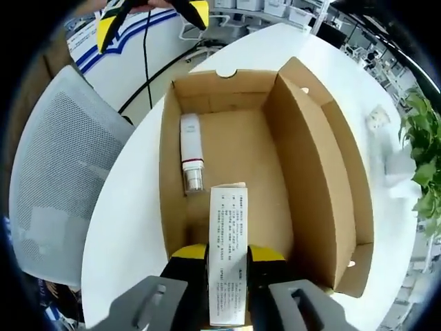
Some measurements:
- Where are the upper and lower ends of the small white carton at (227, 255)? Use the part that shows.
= (228, 182) and (227, 326)
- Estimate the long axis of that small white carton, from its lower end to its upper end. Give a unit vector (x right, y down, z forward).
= [0.03, -0.88, 0.47]
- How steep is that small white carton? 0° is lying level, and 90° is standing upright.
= 7°
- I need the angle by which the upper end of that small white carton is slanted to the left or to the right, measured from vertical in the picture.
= 0°
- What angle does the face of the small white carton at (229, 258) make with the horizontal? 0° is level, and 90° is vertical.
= 7°
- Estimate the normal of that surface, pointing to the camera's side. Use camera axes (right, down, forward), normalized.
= [-0.02, -0.47, -0.88]
